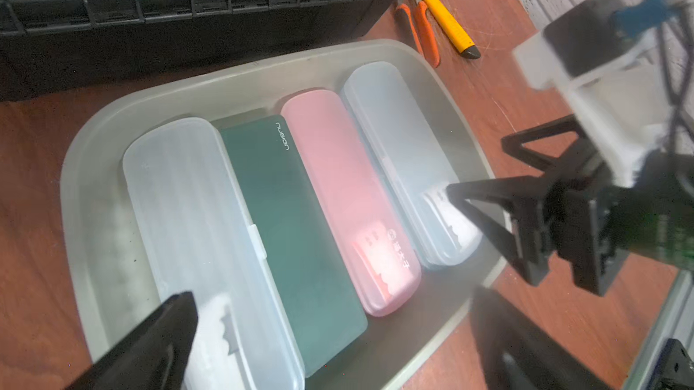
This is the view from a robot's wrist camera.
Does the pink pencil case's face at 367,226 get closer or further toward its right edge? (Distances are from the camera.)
Further.
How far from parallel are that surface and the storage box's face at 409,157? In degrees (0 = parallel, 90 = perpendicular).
1 deg.
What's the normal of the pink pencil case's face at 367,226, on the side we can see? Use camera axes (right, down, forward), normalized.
[0.39, -0.23, -0.89]
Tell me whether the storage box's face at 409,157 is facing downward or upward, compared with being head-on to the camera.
Upward.
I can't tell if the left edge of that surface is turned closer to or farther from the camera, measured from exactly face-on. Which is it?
Closer to the camera.
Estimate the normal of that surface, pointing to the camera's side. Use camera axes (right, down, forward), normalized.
[0.39, -0.20, -0.90]
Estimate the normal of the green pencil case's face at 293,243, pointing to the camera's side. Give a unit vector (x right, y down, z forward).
[0.49, -0.25, -0.83]
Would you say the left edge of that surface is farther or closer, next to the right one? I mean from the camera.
Closer.
